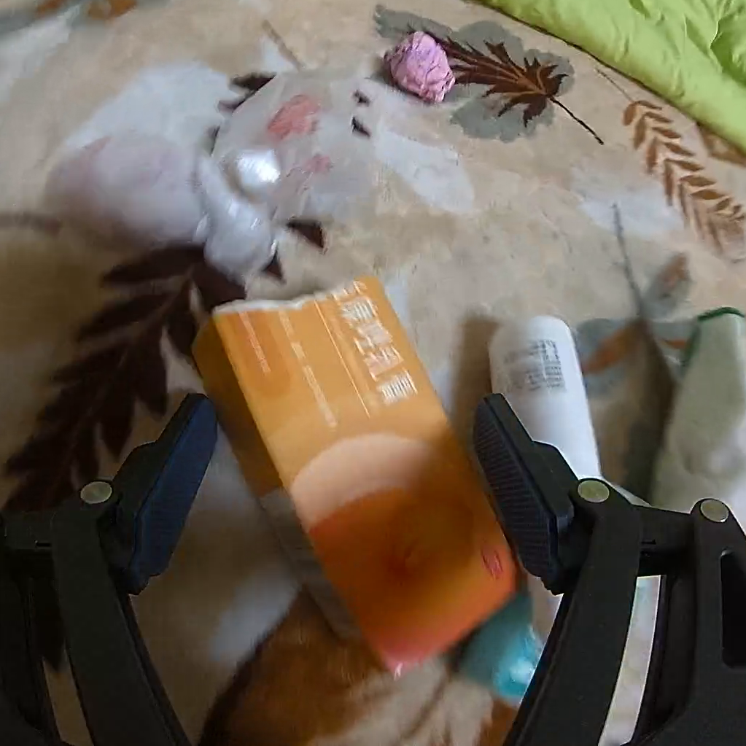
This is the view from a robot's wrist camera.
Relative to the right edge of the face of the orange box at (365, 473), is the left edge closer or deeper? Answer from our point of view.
Closer

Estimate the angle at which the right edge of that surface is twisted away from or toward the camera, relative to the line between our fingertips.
Away by 16 deg

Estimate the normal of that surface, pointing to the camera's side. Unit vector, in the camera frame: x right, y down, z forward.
(0.34, -0.27, -0.90)

